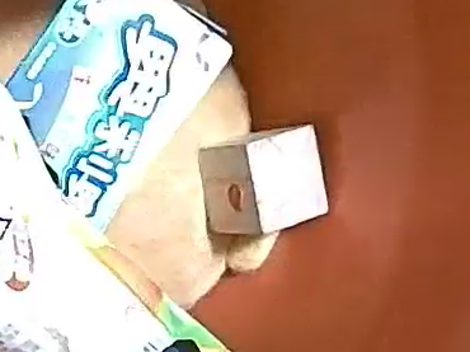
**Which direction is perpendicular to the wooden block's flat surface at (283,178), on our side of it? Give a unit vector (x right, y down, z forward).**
(0.57, 0.23, -0.79)

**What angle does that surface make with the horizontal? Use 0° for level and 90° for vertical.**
12 degrees

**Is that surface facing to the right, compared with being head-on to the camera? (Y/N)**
Y

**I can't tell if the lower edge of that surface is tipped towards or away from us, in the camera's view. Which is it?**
Away

